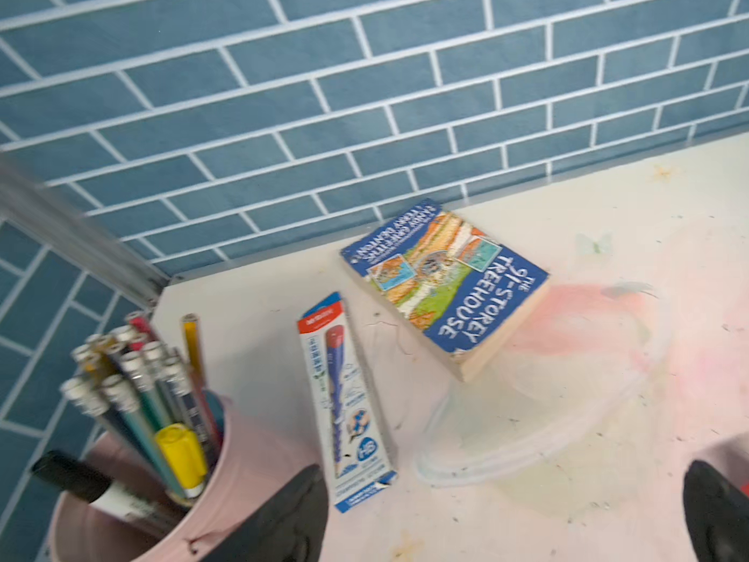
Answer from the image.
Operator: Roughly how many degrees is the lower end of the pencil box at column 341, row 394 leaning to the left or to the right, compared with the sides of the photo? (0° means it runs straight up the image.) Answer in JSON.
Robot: {"direction": "right", "degrees": 13}
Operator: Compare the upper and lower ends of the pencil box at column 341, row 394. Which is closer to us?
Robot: lower
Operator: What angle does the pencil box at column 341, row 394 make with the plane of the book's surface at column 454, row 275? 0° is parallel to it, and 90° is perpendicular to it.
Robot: 3°
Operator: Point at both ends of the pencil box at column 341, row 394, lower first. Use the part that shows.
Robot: column 366, row 502 and column 319, row 297
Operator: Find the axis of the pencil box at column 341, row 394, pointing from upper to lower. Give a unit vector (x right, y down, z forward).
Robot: (0.25, 0.69, -0.68)
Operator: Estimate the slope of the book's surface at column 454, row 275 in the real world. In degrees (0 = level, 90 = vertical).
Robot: 6°
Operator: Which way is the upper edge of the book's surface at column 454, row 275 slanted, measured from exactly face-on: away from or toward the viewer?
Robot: away
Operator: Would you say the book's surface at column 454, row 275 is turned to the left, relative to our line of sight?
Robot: yes
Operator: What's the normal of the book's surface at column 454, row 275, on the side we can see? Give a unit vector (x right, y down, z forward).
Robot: (-0.31, -0.64, -0.70)
